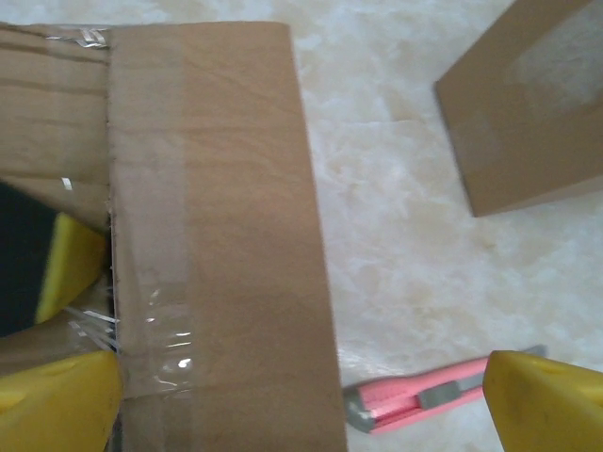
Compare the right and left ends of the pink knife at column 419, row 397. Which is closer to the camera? The left end
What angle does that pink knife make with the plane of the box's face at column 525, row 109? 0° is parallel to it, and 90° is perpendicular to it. 88°
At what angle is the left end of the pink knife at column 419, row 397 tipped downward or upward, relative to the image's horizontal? 18° downward
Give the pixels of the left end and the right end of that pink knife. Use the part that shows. column 347, row 419 and column 494, row 372
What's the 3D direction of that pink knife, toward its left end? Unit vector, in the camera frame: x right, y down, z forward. x=-0.96, y=0.20, z=-0.19
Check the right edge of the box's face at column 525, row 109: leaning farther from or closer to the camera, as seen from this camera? Closer to the camera
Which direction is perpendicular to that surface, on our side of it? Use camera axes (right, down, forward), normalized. x=-0.96, y=0.19, z=-0.22
